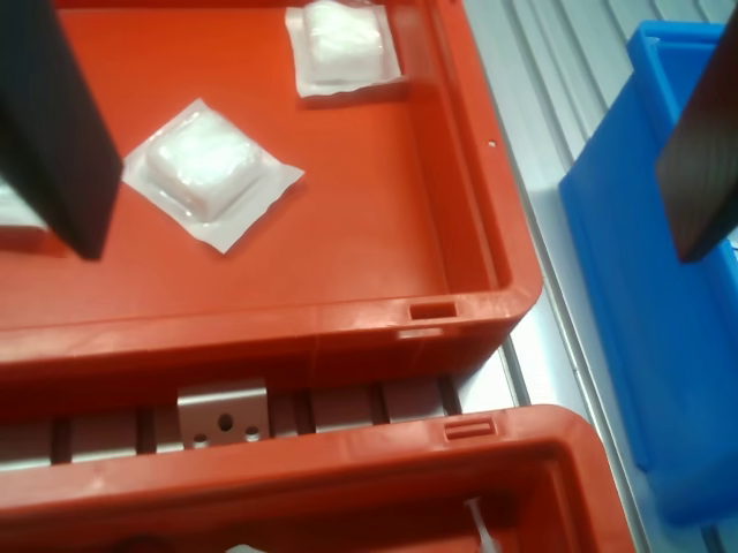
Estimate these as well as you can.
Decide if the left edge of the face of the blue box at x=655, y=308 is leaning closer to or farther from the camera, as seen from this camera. farther
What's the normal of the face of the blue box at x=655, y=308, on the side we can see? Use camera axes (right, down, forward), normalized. x=-0.99, y=0.07, z=-0.15
